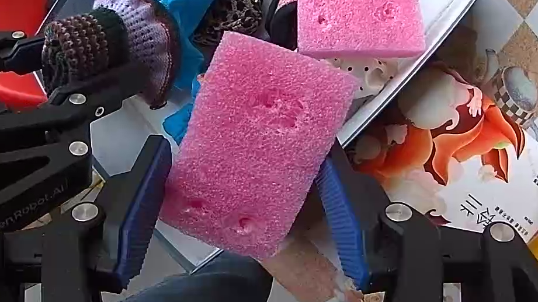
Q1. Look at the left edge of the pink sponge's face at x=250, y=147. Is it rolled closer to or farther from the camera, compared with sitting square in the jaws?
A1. Farther from the camera.

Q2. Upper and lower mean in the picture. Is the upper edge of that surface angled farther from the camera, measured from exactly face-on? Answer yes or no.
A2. No.

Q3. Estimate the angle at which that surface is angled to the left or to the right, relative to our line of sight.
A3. 7° to the left.

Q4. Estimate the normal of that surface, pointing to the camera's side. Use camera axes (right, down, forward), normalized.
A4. [-0.07, 0.25, -0.97]

